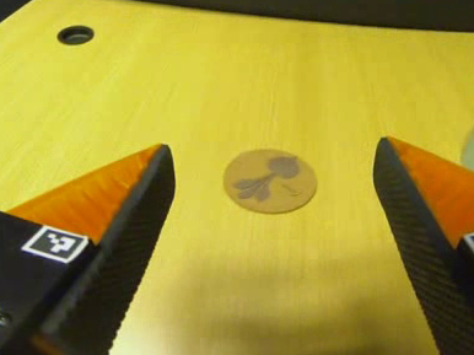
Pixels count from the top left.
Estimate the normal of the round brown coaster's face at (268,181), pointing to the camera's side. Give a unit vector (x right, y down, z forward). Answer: [0.03, -0.57, -0.82]
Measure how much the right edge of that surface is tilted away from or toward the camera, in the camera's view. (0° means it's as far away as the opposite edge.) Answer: Away by 5°
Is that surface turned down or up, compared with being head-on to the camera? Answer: Up
